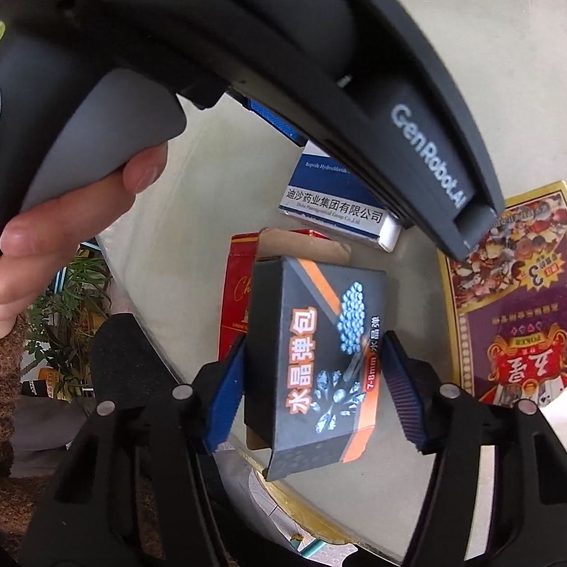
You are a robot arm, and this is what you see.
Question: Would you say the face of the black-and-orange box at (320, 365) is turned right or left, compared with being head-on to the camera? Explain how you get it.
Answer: Normal (right, down, forward): (0.39, -0.03, -0.92)
Result: Right.

